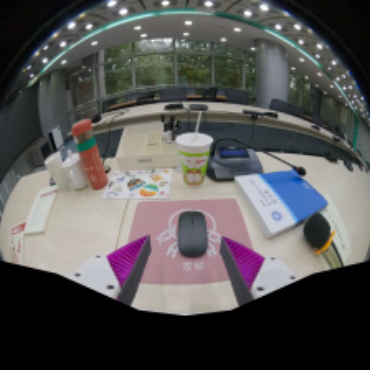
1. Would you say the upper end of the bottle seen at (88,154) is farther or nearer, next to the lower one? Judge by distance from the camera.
Nearer.
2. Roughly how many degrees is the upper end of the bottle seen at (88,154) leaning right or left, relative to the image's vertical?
18 degrees left.
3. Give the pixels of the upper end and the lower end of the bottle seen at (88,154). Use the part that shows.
(80,121) and (101,187)
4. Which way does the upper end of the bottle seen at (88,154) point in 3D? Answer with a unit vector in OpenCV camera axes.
[-0.04, -0.79, -0.61]
